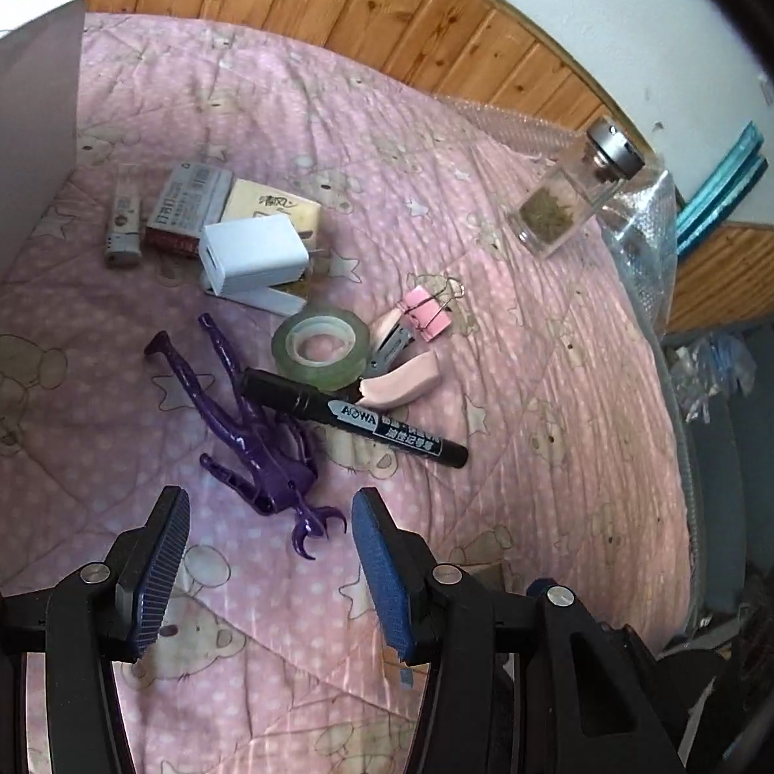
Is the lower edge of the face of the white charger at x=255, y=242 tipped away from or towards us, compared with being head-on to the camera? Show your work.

Normal (right, down, forward): x=0.50, y=-0.28, z=-0.82
Result: towards us

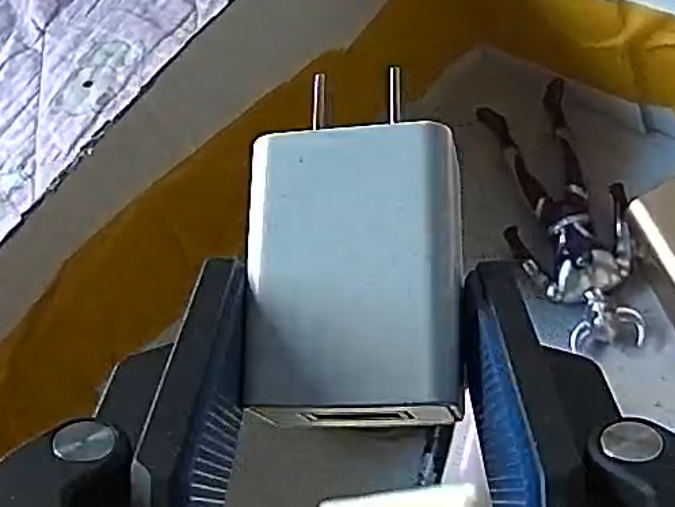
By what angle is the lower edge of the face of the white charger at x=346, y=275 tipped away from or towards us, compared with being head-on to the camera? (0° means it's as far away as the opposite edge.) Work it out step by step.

Normal (right, down, forward): x=-0.20, y=-0.26, z=-0.94
Result: towards us by 14°

